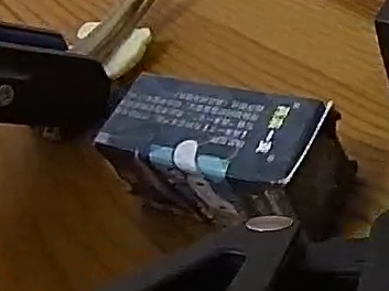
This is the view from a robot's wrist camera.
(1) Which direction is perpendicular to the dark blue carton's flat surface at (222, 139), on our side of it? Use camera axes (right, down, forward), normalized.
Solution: x=-0.34, y=-0.65, z=-0.68
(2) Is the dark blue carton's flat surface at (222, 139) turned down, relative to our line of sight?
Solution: no
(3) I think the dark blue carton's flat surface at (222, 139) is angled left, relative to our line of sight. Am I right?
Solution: yes
